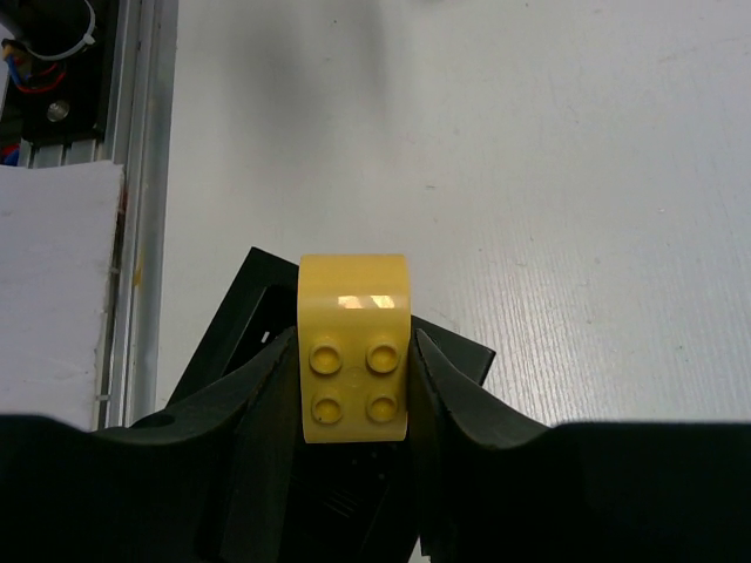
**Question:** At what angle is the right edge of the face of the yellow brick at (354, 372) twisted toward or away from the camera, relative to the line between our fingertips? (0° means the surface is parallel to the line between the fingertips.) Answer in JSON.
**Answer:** {"direction": "away", "degrees": 4}

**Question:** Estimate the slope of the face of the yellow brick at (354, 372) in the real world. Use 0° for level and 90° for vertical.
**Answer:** 27°

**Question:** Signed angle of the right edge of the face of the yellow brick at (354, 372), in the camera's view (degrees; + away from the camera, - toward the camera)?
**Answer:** 1

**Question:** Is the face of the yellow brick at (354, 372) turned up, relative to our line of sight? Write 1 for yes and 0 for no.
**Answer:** 0

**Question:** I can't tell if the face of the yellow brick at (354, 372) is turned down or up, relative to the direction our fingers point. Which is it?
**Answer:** Up

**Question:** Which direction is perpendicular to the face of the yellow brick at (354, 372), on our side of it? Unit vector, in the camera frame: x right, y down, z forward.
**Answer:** [0.07, 0.14, -0.99]

